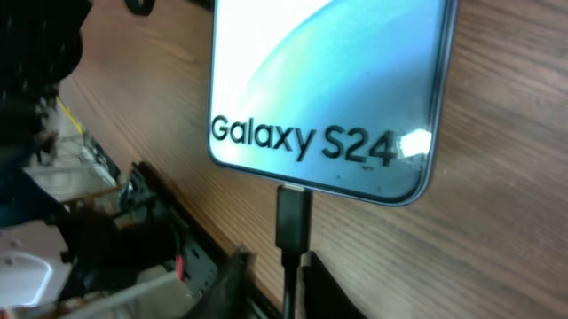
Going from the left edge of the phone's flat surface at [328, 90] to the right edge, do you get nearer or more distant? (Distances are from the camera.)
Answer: nearer
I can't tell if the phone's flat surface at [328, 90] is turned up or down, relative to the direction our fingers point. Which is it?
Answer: up
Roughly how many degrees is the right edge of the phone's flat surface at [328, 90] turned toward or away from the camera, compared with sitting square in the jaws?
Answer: toward by 30°
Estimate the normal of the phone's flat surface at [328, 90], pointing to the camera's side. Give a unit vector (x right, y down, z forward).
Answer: [-0.50, 0.08, -0.86]
